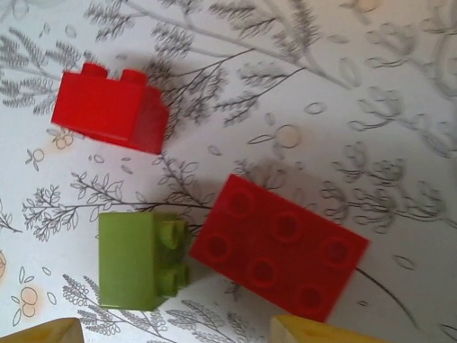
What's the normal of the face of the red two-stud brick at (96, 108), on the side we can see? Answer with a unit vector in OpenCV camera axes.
x=-0.10, y=-0.13, z=-0.99
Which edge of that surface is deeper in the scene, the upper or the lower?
the upper edge
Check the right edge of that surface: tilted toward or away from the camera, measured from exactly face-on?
toward
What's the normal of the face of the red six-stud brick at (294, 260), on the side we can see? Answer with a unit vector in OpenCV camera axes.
x=-0.14, y=-0.10, z=-0.98
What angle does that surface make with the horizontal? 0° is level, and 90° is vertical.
2°
